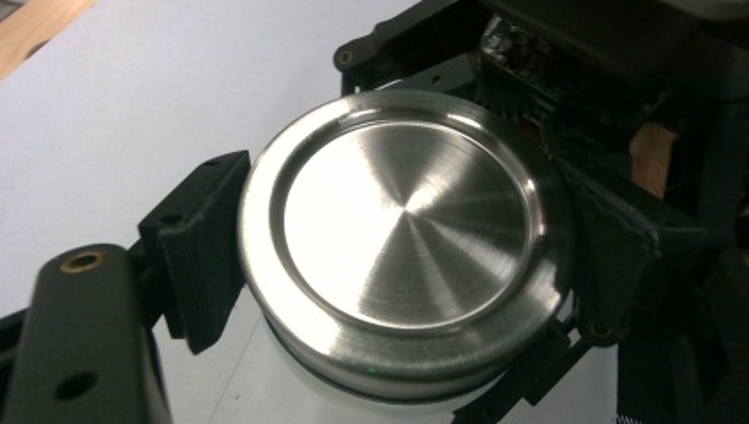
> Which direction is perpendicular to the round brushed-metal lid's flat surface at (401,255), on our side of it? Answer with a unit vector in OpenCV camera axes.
(0.01, -0.46, -0.89)
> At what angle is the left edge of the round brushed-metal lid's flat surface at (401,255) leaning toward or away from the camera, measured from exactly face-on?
Toward by 4 deg
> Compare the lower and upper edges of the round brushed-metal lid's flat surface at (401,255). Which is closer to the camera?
Lower
